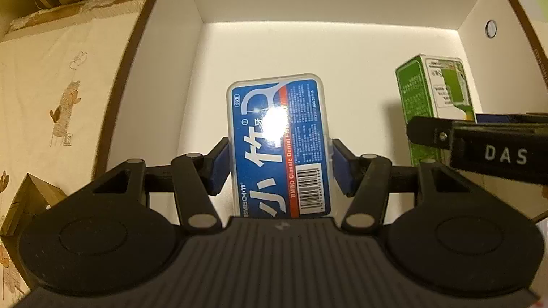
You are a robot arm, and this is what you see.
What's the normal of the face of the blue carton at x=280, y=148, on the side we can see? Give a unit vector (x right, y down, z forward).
x=-0.09, y=-0.01, z=-1.00
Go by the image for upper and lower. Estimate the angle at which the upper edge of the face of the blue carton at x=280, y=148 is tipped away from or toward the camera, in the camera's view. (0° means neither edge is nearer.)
Away by 2 degrees
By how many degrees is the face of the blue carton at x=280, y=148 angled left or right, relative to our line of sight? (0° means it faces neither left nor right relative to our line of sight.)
Left by 4 degrees
